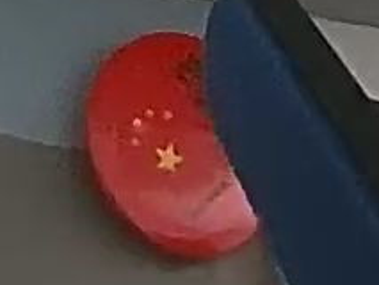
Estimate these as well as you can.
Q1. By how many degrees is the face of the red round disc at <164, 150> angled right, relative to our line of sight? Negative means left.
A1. 33

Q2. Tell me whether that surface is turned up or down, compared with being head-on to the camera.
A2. Up

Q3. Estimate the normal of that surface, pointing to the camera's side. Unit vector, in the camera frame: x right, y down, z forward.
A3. (0.53, -0.32, -0.79)

